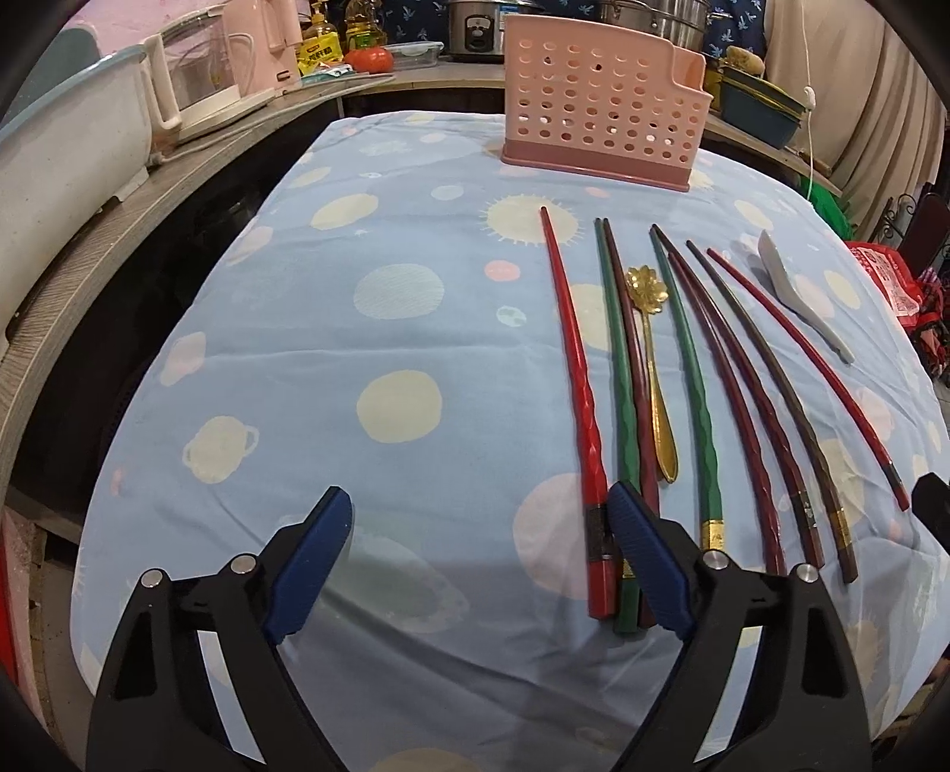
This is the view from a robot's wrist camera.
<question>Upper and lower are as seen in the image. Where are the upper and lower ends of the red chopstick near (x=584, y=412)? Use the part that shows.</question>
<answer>(x=542, y=207) and (x=602, y=619)</answer>
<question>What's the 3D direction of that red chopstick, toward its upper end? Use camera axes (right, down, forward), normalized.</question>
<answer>x=0.03, y=-0.83, z=0.56</answer>
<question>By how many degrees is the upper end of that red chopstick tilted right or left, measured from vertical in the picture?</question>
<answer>8° left</answer>
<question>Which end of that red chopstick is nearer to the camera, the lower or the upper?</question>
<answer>Lower</answer>
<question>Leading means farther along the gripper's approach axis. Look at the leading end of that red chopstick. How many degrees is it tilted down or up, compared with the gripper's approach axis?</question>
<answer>40° up</answer>
